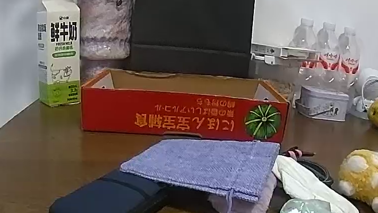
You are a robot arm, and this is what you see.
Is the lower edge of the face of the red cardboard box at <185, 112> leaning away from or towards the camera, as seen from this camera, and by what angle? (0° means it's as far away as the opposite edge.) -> away by 16 deg
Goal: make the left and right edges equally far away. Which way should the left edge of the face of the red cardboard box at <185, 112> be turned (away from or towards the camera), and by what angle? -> turn it away from the camera by 2 deg
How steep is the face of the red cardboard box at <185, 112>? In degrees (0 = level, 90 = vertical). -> 88 deg
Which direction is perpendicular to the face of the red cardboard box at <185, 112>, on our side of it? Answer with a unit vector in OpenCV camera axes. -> x=0.03, y=0.25, z=-0.97
